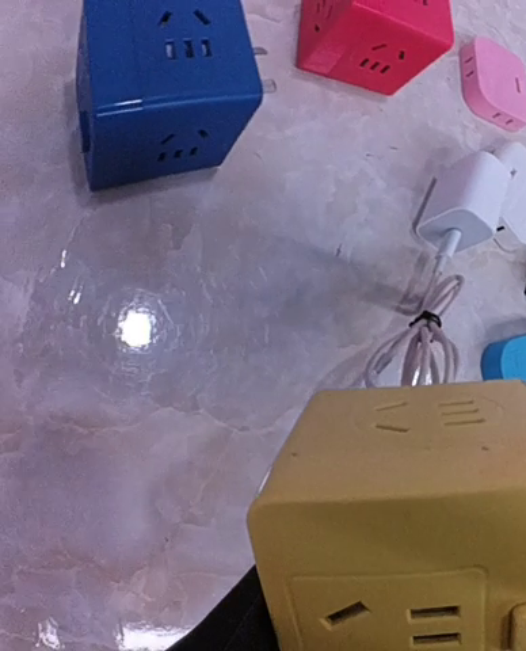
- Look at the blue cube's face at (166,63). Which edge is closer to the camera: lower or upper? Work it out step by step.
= Normal (right, down, forward): [0.32, -0.12, -0.94]
Result: the lower edge
